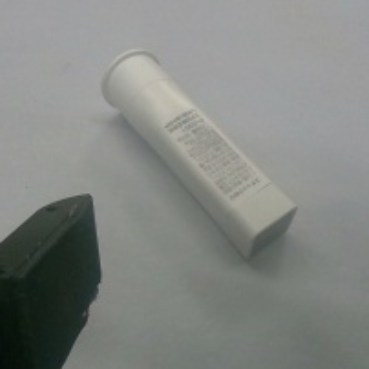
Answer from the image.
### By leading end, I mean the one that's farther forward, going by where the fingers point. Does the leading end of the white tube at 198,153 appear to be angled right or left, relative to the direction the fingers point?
left

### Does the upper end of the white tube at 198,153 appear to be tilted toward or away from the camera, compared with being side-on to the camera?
away

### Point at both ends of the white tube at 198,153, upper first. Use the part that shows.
114,60 and 275,239

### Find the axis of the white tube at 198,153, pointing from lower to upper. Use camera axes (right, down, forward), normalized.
(-0.57, -0.68, 0.46)

